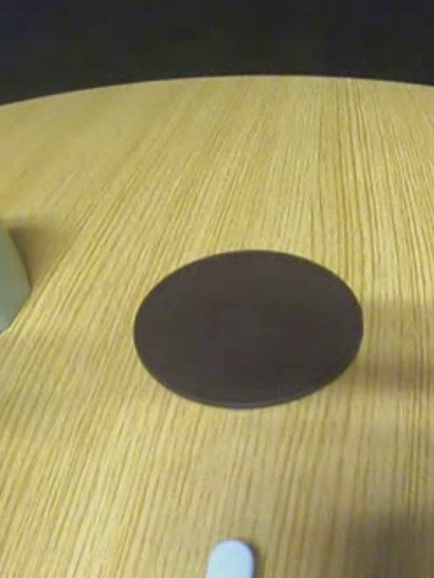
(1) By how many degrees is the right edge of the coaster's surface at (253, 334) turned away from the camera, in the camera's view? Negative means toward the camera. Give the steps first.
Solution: Normal (right, down, forward): x=-0.11, y=-0.73, z=-0.67
Result: -4
